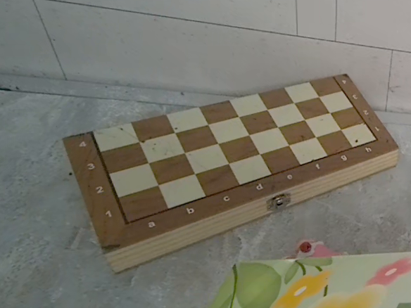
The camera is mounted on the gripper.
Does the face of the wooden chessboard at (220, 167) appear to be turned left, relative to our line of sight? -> Yep
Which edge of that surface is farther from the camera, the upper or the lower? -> Upper
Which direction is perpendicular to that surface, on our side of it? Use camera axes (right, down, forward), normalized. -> x=-0.12, y=-0.66, z=-0.74
